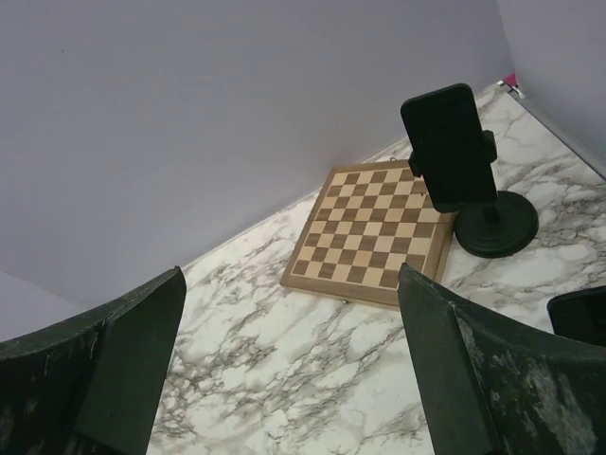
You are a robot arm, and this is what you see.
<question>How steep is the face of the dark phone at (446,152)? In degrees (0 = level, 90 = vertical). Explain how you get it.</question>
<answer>Normal (right, down, forward): (-0.38, 0.65, -0.66)
Up: (-0.55, -0.55, -0.63)
Result: 75 degrees</answer>
